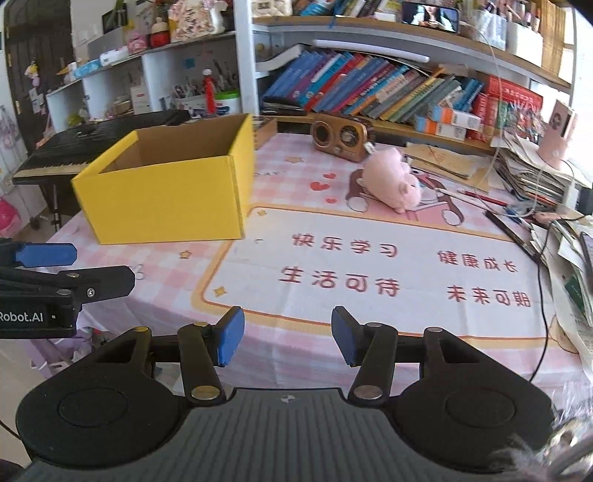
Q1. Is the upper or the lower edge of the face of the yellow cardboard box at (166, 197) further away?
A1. Lower

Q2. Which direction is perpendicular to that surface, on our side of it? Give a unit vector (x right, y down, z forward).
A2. x=0.04, y=0.64, z=-0.76

